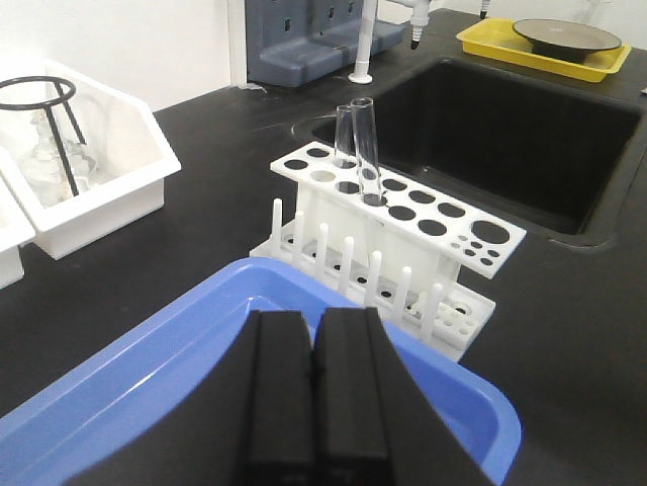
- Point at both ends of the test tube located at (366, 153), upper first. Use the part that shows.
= (360, 98) and (372, 206)
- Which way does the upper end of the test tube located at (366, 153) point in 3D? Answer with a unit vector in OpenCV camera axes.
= (-0.15, -0.74, -0.65)
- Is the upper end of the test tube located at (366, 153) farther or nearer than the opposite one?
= nearer
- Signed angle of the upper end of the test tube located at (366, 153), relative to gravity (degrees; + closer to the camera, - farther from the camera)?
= 5
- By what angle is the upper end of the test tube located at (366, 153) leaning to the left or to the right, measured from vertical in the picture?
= 7 degrees left
